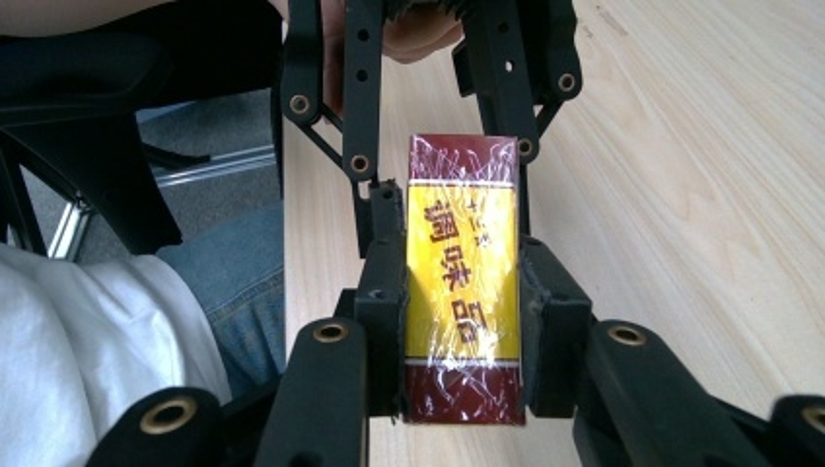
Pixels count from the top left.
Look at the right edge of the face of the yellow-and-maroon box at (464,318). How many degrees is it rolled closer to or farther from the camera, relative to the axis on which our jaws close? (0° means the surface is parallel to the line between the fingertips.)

Closer by 1 degree

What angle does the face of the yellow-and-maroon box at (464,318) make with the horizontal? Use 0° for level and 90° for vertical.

21 degrees

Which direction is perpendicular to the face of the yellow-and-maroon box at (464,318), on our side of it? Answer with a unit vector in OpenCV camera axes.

(-0.02, -0.25, -0.97)

